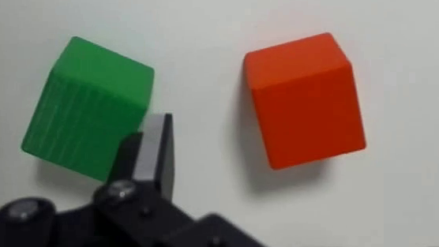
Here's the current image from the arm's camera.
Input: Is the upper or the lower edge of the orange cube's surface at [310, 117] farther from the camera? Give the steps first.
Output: Normal (right, down, forward): (0.01, 0.46, -0.89)
Result: The lower edge.
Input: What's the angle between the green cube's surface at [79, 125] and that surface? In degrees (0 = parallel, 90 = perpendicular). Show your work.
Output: Normal (right, down, forward): (0.03, 0.46, -0.89)
Other normal: (0.01, 0.46, -0.89)
Result: 1°.
